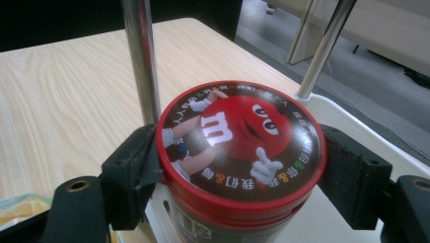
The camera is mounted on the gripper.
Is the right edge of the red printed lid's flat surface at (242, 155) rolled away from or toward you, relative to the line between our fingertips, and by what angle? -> 2° away from me.
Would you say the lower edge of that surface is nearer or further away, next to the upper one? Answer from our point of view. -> Nearer.
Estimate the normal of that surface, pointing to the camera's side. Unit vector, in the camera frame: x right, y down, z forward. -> (0.05, -0.67, -0.74)
